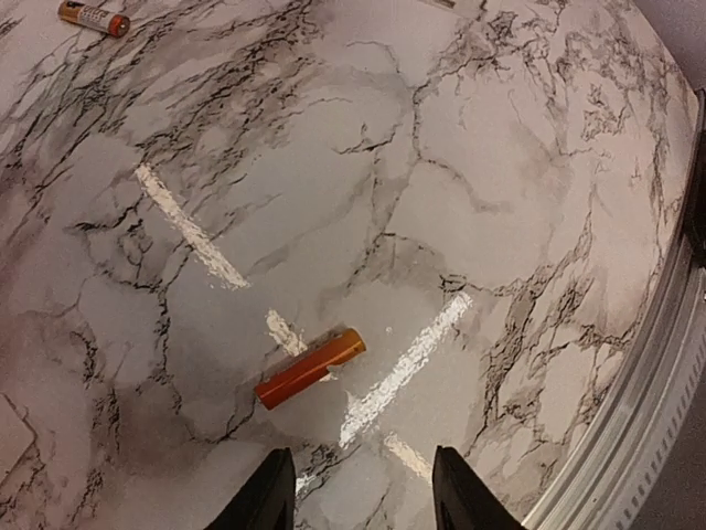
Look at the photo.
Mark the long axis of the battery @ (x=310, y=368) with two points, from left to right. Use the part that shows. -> (x=261, y=401) and (x=358, y=334)
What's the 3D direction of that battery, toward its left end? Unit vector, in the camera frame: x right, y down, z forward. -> x=-0.80, y=0.51, z=-0.31
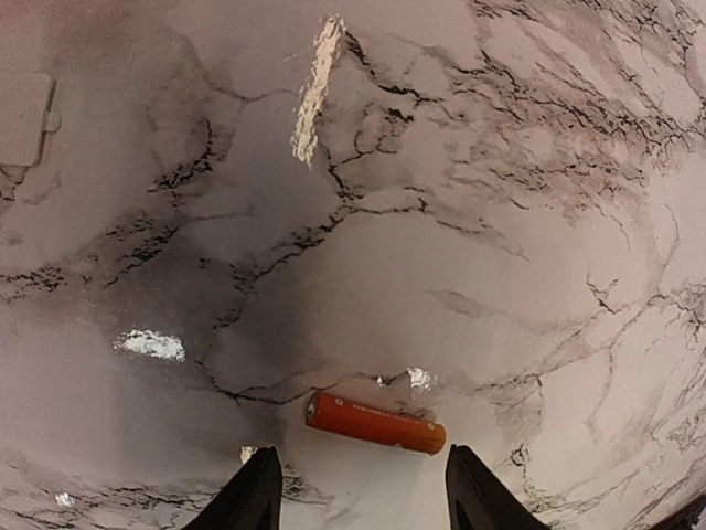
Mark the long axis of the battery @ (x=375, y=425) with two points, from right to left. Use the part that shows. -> (x=445, y=442) and (x=306, y=405)
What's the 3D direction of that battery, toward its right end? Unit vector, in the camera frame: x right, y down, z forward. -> x=0.87, y=0.40, z=0.27
